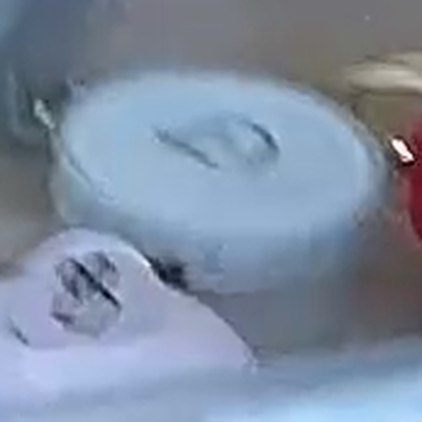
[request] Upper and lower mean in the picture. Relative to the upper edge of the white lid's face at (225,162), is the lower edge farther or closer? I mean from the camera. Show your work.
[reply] Normal (right, down, forward): (0.12, -0.82, -0.56)
Result: Closer.
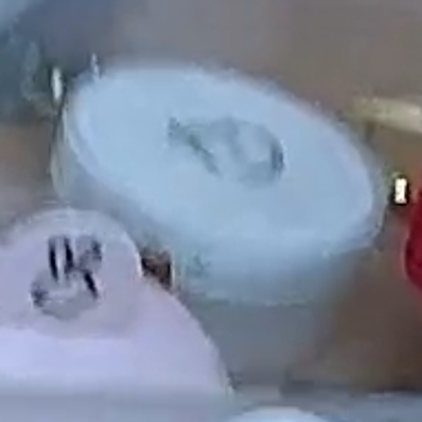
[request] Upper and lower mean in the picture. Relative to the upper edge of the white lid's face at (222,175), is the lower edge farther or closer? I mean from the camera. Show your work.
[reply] Normal (right, down, forward): (0.29, -0.76, -0.58)
Result: Closer.
